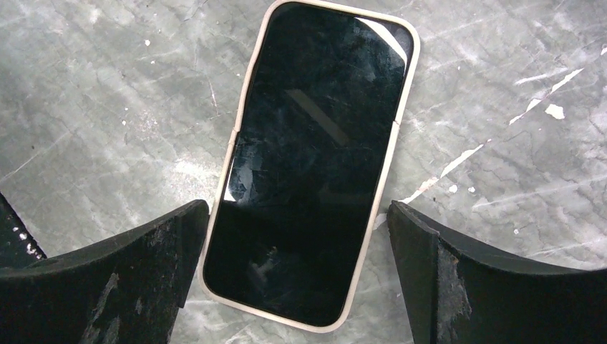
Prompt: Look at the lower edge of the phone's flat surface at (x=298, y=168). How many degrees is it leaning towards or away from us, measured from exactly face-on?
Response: 0°.

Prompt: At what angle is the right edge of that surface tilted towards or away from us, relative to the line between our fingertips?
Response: 5° towards us.

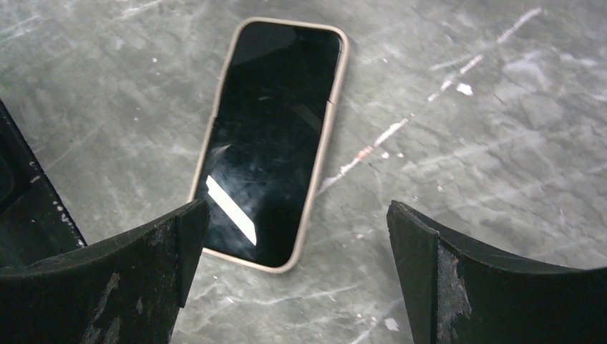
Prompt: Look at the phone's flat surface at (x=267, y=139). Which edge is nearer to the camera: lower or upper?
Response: The lower edge.

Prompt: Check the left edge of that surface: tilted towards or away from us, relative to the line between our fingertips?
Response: Away from us.

